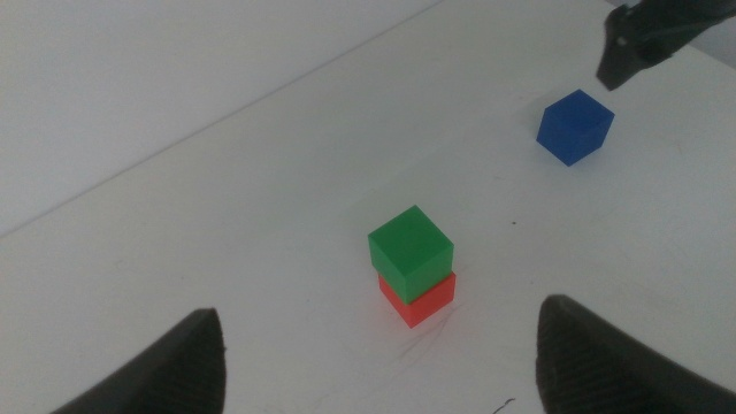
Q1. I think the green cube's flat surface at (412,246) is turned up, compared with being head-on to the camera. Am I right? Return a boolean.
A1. True

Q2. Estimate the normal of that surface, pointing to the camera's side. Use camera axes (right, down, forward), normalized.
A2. (-0.08, -0.53, -0.85)

